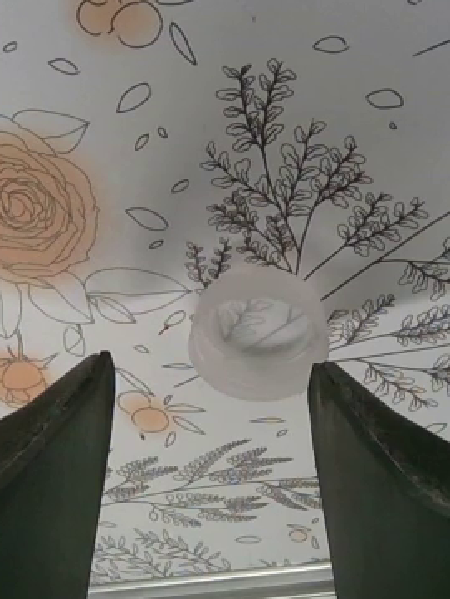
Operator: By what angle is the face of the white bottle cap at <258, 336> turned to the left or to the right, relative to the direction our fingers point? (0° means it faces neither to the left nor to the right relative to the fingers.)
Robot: To the left by 6 degrees.
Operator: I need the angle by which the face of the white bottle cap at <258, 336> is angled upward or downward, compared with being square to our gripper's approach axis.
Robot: Upward by 16 degrees.
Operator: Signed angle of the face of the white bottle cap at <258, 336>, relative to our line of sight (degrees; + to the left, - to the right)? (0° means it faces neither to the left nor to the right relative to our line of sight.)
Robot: 4
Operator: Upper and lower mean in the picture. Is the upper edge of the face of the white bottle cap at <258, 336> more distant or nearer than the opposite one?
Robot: Nearer.
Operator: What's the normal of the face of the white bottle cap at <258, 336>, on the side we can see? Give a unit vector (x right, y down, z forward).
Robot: (-0.10, 0.57, -0.81)
